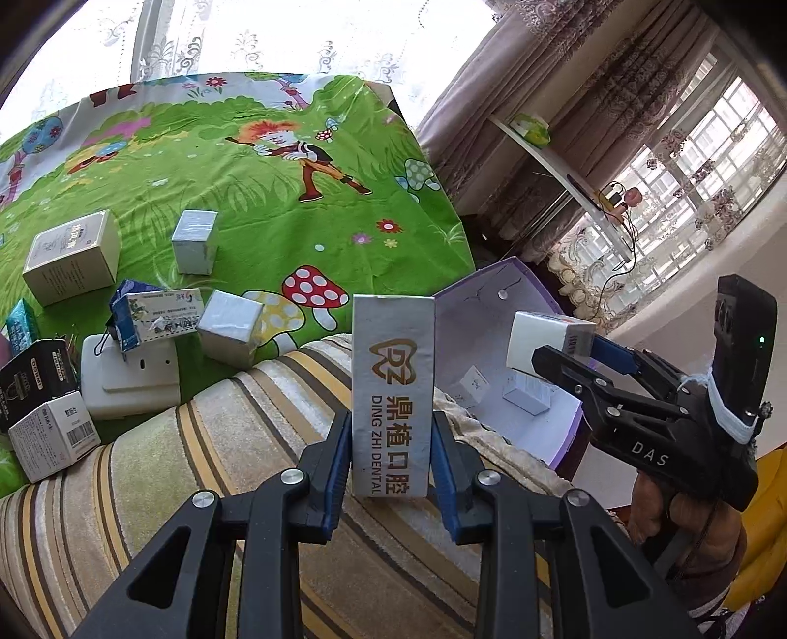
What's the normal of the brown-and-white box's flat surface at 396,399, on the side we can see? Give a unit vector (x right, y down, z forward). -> [0.05, -0.02, -1.00]
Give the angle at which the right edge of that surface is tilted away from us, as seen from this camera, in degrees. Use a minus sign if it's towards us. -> 4
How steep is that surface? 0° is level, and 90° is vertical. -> 39°.
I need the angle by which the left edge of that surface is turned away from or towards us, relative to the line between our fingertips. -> Towards by 1°.
